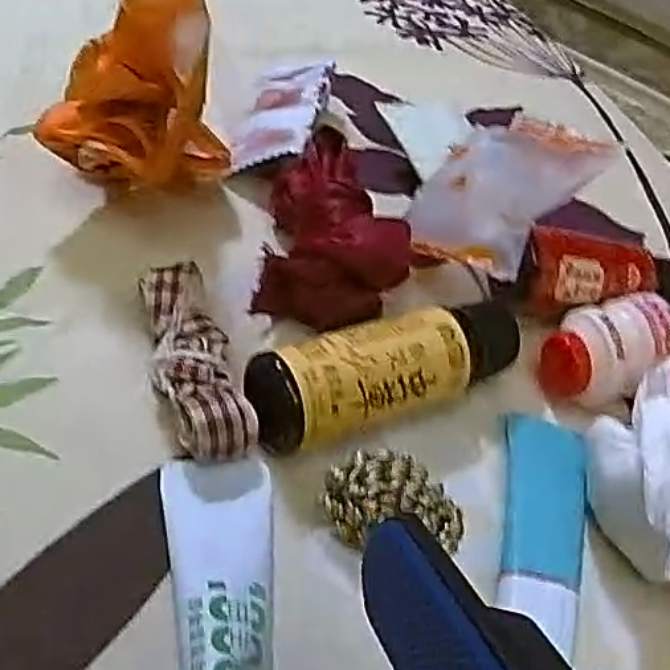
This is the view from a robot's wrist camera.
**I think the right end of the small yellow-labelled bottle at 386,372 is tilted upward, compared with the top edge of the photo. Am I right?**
yes

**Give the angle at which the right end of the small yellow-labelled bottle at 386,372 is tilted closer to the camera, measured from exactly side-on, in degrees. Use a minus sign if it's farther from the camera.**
-35

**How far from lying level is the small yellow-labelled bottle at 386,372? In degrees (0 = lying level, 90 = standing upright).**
1°

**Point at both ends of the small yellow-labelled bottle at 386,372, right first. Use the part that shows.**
518,325 and 252,416

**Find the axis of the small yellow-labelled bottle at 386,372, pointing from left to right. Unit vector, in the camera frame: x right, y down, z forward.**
[0.83, -0.24, 0.51]

